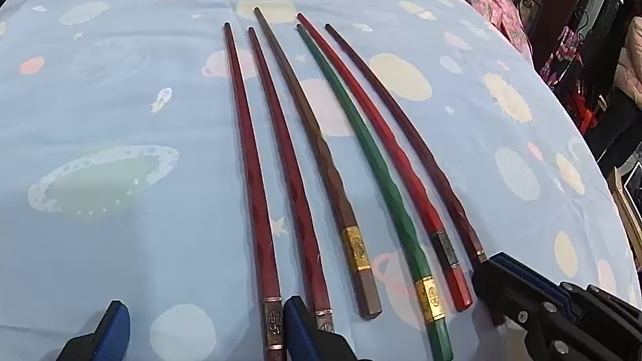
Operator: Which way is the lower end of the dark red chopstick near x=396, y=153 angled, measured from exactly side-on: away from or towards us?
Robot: towards
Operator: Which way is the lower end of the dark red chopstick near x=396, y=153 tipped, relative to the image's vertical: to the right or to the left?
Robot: right
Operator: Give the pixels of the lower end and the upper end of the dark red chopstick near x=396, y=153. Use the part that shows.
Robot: x=465, y=309 and x=298, y=14
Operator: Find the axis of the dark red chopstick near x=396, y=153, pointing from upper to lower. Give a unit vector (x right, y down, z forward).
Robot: [0.35, 0.81, -0.48]
